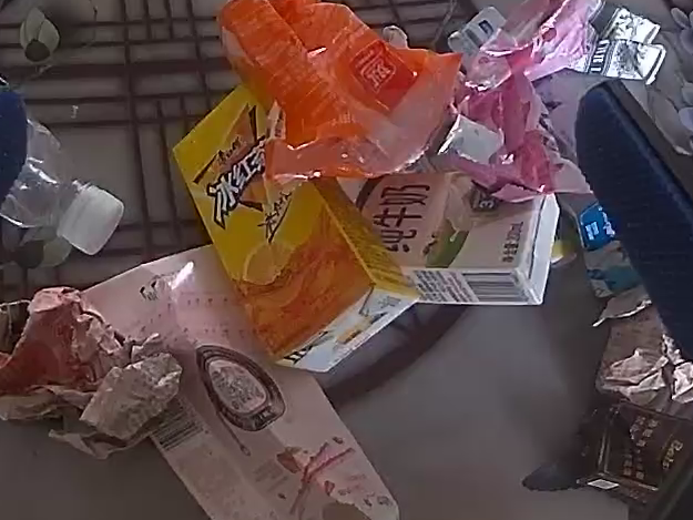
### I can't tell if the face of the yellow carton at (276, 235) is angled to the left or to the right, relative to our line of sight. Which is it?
left

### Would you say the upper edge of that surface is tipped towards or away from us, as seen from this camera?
away

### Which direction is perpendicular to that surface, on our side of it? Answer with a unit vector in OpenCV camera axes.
x=-0.50, y=-0.12, z=-0.86

